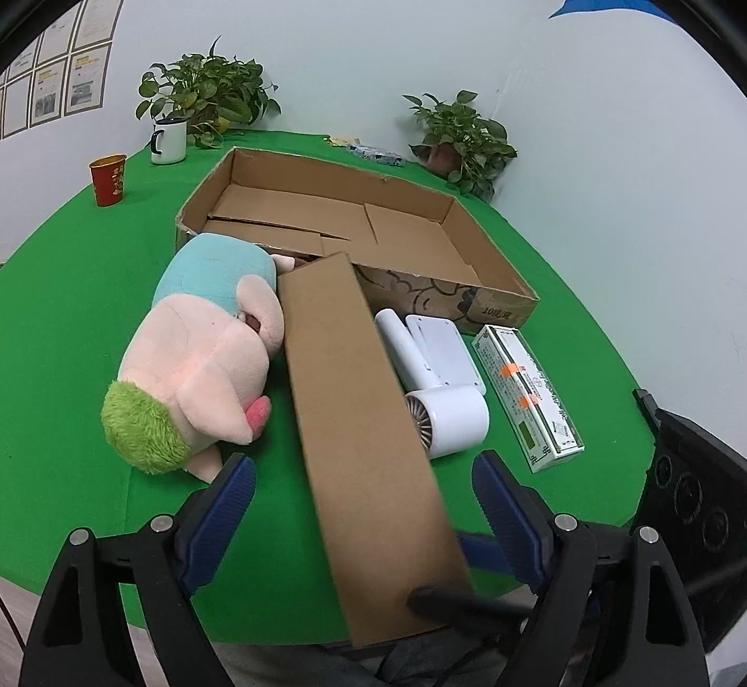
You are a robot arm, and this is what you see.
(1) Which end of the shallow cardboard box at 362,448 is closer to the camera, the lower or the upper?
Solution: the lower end
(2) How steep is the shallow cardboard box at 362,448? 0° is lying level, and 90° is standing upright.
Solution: 1 deg
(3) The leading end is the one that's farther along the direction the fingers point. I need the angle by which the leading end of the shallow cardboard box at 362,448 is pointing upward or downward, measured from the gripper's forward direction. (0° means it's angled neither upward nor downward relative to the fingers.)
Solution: 38 deg upward
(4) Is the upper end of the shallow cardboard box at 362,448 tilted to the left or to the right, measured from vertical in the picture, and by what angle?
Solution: 15 deg to the left
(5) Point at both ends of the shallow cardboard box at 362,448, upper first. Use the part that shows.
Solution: 315,258 and 413,634
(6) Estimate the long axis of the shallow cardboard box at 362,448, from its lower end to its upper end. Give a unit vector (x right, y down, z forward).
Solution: x=-0.25, y=-0.74, z=0.62
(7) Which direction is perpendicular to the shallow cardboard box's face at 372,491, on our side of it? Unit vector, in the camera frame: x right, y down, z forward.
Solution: x=-0.15, y=-0.61, z=-0.78
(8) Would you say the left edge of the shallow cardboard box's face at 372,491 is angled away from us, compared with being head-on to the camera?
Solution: yes
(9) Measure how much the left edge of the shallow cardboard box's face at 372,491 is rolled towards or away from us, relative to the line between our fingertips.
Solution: 11 deg away from us
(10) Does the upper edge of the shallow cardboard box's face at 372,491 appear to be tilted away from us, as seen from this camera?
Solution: yes
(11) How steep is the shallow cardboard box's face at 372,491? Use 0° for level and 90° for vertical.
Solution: 28 deg
